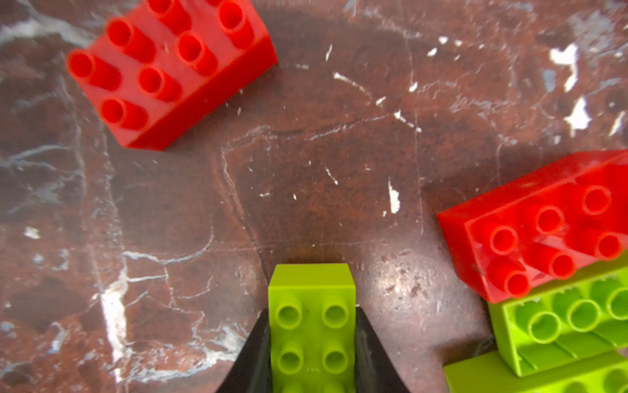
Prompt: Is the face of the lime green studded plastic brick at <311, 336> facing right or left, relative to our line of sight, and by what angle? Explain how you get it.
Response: Normal (right, down, forward): (0.00, 0.06, -1.00)
Result: 1° left

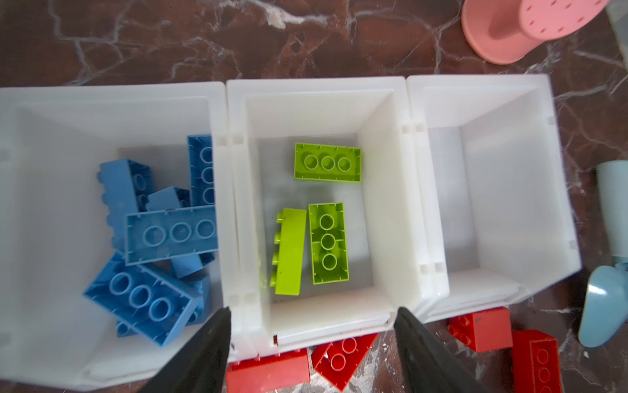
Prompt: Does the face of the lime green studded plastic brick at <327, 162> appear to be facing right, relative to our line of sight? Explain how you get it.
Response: Normal (right, down, forward): (0.15, 0.01, -0.99)
Result: yes

